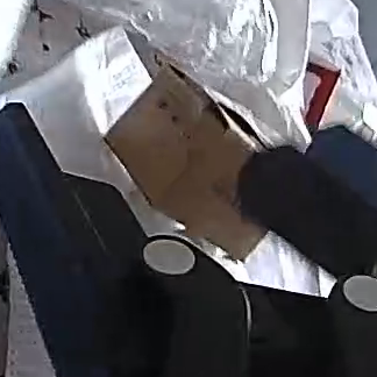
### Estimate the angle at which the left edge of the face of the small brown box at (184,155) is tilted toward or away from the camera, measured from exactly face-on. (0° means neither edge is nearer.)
toward the camera by 20 deg

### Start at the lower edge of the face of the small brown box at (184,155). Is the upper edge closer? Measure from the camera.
yep

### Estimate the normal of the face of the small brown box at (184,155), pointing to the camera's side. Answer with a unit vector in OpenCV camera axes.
(0.34, 0.26, -0.90)

